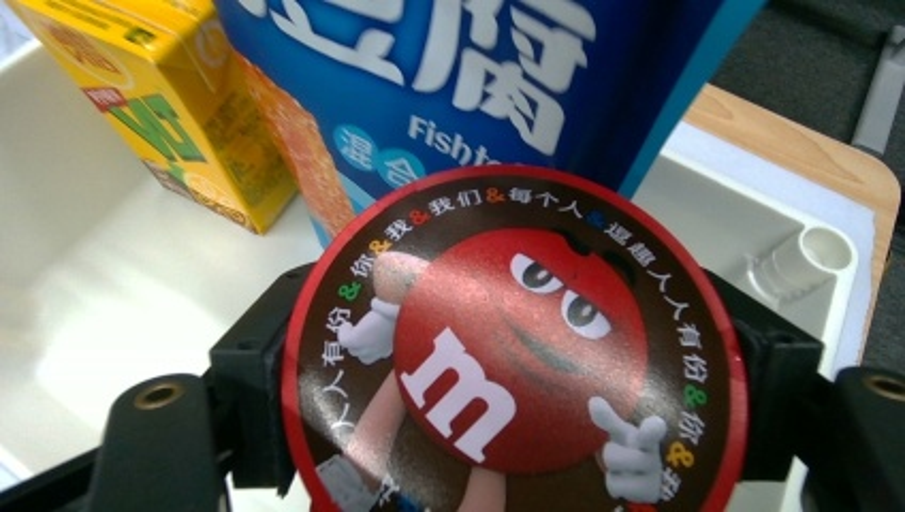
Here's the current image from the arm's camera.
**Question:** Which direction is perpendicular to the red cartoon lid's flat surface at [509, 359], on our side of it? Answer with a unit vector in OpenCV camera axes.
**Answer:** [-0.02, -0.38, -0.92]

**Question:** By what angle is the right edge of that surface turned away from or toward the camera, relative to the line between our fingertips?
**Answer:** toward by 2 degrees

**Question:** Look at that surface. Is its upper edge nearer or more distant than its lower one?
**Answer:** more distant

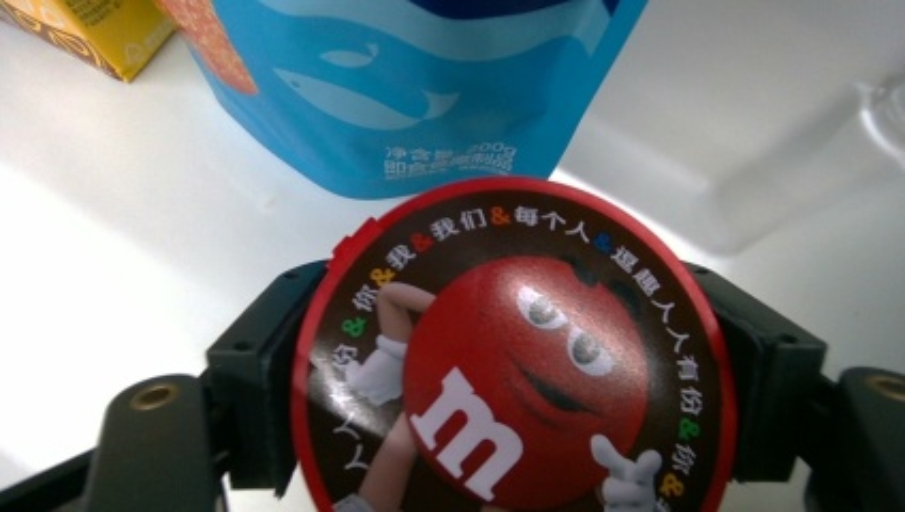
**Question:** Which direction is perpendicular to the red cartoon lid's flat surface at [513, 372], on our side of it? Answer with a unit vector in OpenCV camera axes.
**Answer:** [0.01, -0.21, -0.98]

